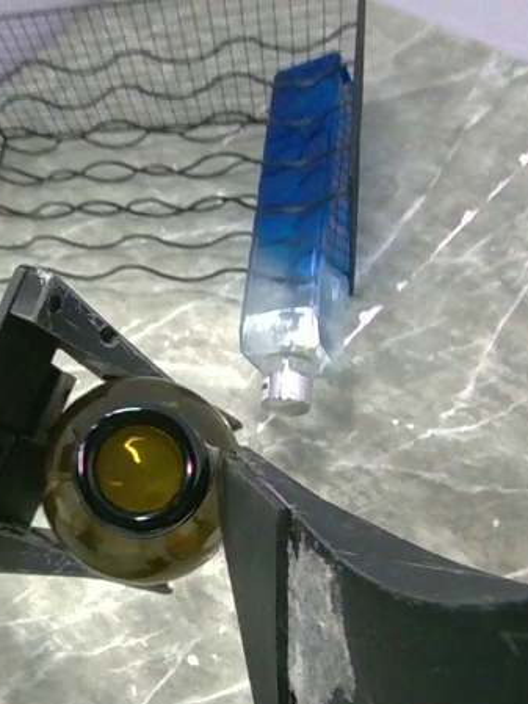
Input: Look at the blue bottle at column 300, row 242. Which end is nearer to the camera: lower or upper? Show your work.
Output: Ends: upper column 320, row 54; lower column 282, row 413
Axis, lower to upper (right, down, forward): [0.11, -0.92, 0.37]
Result: The lower end.
